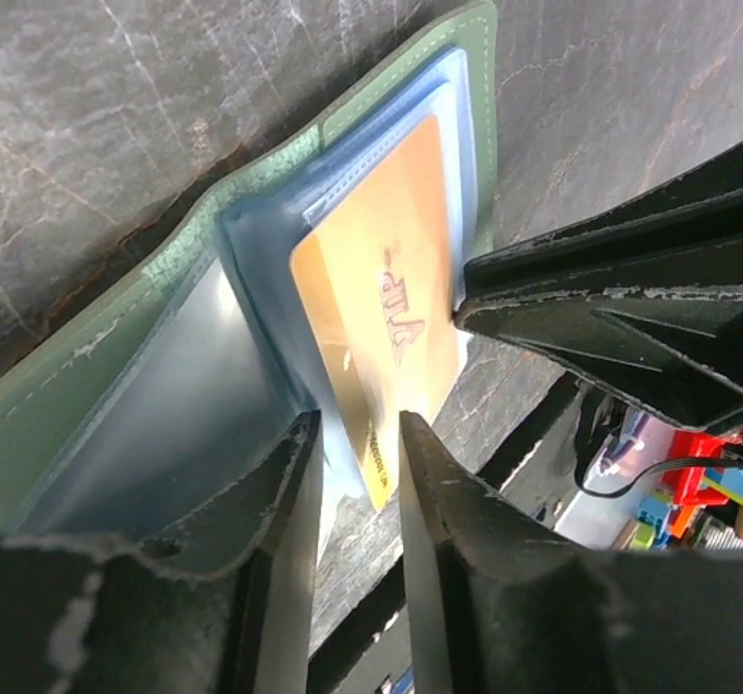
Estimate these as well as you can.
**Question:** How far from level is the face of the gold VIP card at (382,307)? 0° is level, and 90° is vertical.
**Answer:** 5 degrees.

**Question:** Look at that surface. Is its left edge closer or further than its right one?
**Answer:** Closer.

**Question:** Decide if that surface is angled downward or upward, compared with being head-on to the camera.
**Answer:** Down.

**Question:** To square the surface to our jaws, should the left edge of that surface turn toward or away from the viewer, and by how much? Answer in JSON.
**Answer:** {"turn": "away", "degrees": 54}

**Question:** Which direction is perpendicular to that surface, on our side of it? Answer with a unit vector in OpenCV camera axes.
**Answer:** [0.81, 0.30, -0.50]

